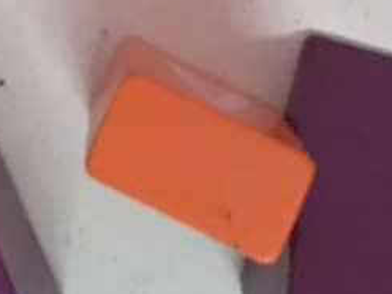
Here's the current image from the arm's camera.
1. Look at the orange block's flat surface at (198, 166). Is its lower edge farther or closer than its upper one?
Farther.
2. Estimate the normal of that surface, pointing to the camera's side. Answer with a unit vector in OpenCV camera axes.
[0.07, 0.25, -0.97]
